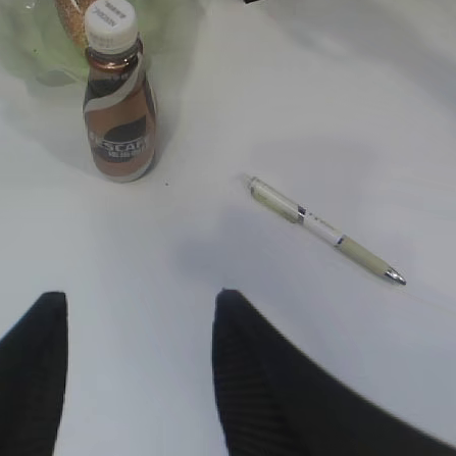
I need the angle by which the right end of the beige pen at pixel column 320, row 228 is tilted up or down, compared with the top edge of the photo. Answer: down by 32 degrees
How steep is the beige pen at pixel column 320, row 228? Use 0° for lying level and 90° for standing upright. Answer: 1 degree
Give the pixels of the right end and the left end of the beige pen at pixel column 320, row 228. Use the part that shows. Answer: column 406, row 283 and column 244, row 180
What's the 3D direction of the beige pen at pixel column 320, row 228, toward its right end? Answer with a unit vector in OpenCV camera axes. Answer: x=0.81, y=0.57, z=-0.15
